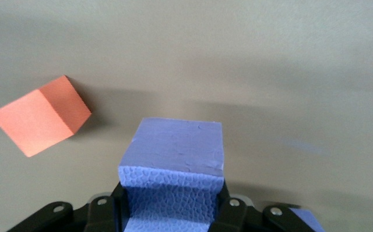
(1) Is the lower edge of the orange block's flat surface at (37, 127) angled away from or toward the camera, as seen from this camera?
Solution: away
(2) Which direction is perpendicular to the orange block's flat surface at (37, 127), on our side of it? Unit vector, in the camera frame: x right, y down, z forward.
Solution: (0.04, 0.39, -0.92)
